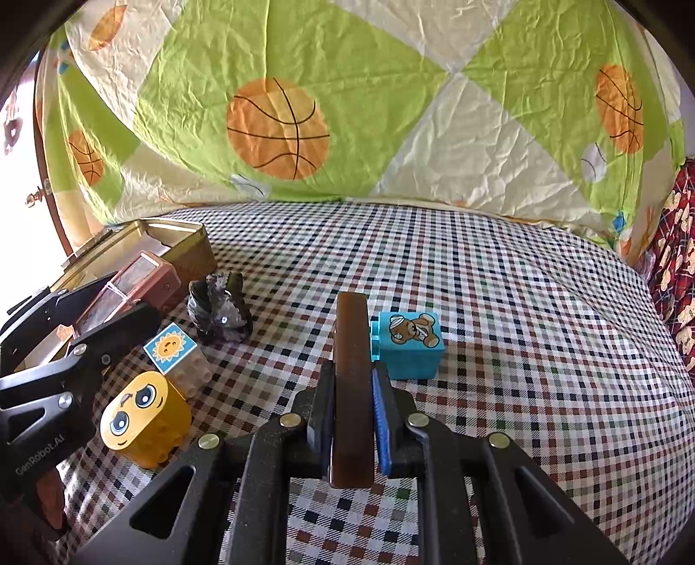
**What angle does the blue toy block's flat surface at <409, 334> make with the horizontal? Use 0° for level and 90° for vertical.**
0°

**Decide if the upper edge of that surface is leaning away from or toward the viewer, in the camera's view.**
away

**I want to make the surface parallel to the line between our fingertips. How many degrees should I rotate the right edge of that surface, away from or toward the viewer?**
turn it 2° away from the viewer

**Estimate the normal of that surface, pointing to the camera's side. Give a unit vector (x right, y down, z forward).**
(-0.03, -0.79, -0.61)

